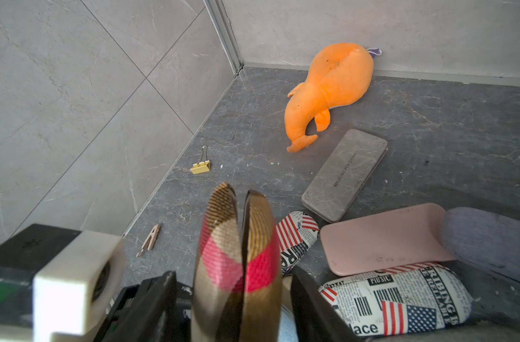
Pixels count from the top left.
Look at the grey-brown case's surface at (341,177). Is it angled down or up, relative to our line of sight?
Up
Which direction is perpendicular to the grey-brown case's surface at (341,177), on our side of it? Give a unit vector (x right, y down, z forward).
x=-0.29, y=-0.44, z=-0.85
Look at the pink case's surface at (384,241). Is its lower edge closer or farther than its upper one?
Closer
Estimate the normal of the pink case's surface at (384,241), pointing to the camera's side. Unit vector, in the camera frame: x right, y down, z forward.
x=-0.32, y=-0.50, z=-0.81
